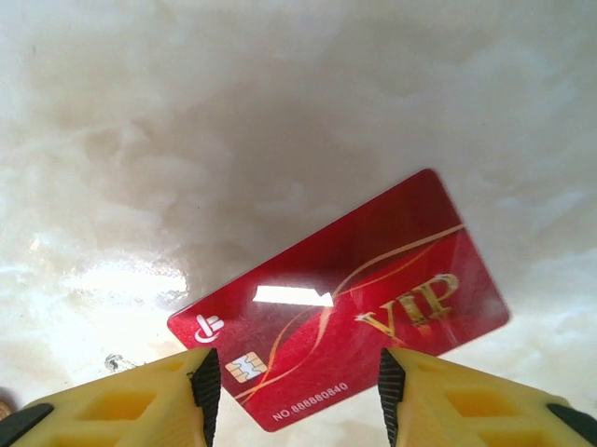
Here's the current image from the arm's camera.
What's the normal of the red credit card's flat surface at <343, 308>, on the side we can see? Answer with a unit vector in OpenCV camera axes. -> (-0.01, 0.36, -0.93)
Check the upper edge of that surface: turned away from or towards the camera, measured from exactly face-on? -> Towards
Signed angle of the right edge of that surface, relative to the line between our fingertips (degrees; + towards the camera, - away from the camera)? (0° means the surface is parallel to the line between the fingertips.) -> 1
